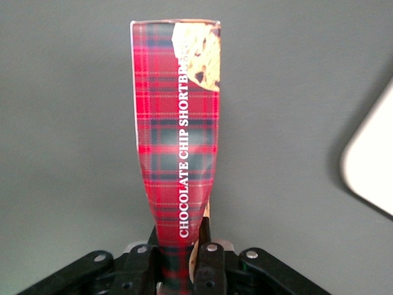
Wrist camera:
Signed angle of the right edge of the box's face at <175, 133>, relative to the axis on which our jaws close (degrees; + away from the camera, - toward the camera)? 0
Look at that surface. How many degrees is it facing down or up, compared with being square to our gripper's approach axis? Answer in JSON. {"direction": "up", "degrees": 1}
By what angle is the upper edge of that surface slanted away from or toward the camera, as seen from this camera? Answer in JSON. {"direction": "toward", "degrees": 5}
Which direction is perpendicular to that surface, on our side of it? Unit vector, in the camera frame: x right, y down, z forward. (0.00, 0.14, -0.99)
